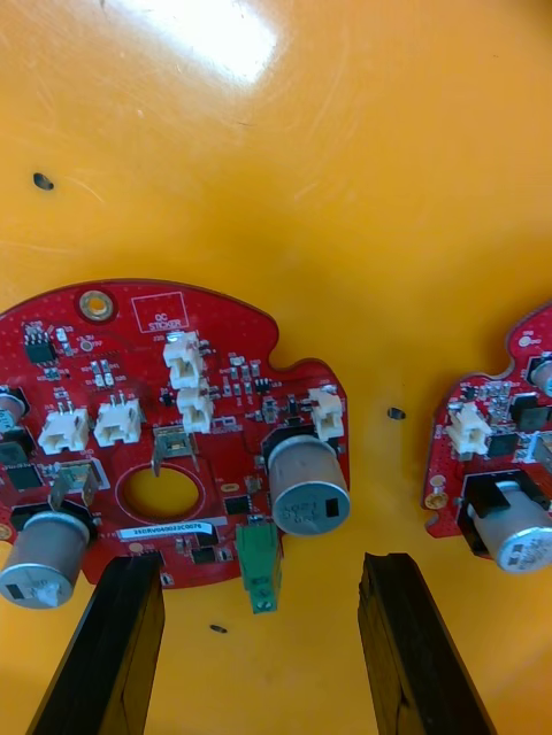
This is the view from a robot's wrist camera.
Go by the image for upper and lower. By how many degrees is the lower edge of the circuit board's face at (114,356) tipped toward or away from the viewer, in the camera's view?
29 degrees away from the viewer
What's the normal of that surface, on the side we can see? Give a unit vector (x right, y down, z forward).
[0.11, 0.49, -0.86]
